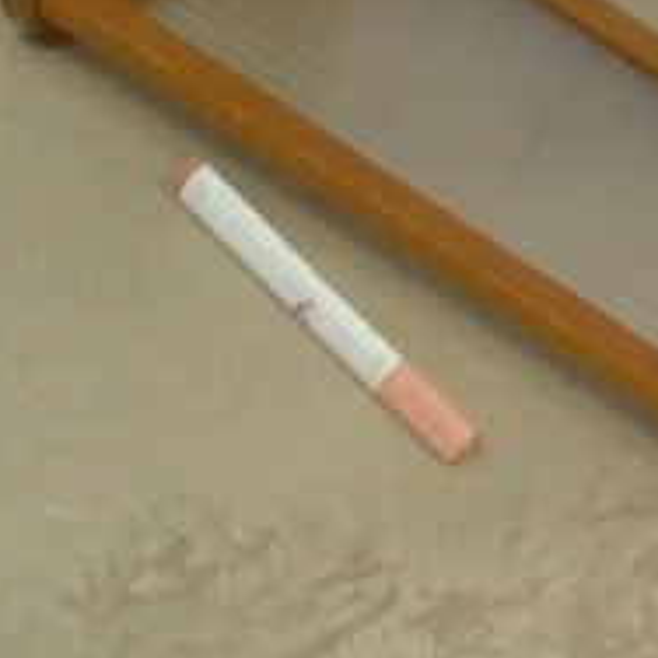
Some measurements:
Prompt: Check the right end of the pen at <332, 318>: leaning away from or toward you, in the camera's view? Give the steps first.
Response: Ends: right <469, 454>; left <185, 173>
Axis, left to right (right, down, forward): [0.62, 0.64, -0.45]
Result: Toward.

